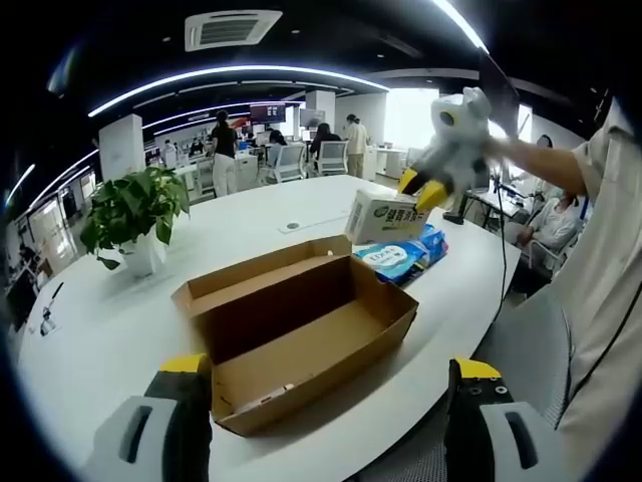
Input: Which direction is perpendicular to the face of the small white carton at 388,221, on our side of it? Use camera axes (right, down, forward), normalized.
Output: [0.38, 0.56, -0.73]
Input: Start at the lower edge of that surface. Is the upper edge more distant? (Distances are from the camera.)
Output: No
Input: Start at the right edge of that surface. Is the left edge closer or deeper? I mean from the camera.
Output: Closer
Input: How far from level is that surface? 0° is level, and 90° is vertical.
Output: 83°
